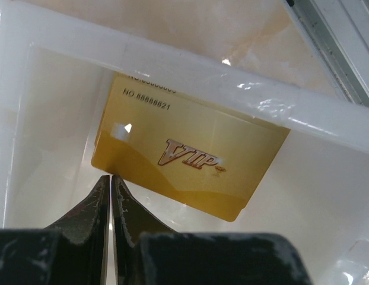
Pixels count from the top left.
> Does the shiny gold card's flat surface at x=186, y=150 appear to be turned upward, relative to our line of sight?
no
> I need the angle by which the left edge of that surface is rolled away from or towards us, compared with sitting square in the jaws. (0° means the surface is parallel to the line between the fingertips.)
15° away
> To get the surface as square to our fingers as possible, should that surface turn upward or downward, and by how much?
turn it 30° down
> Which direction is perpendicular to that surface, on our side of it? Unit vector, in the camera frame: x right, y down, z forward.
(-0.01, 0.32, -0.95)
